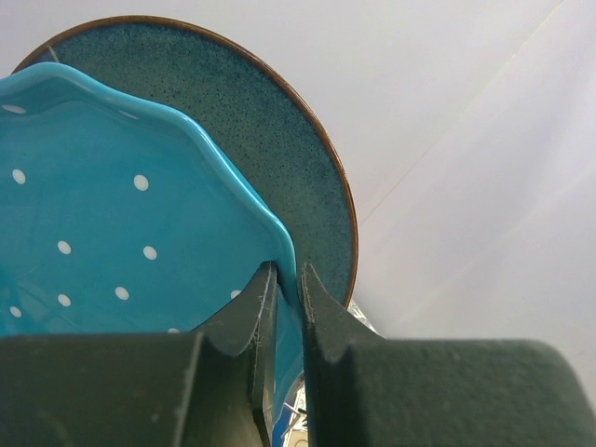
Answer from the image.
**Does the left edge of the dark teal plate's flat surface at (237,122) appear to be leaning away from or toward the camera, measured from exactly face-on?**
Away

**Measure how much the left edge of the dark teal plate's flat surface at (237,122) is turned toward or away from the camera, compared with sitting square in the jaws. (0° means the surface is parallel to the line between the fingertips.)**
11° away

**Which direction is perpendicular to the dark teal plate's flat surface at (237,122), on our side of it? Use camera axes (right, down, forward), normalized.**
(-0.17, 0.32, -0.93)

